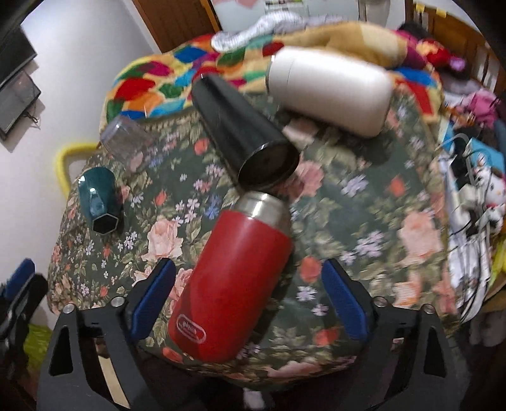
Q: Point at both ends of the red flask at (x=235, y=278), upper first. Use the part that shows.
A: (x=272, y=196) and (x=196, y=358)
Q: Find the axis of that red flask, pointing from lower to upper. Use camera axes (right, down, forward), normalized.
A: (0.40, -0.86, 0.30)
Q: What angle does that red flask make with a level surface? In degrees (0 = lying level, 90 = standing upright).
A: 0 deg
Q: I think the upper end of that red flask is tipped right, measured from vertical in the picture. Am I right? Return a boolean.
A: true
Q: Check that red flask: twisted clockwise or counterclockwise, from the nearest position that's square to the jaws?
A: clockwise
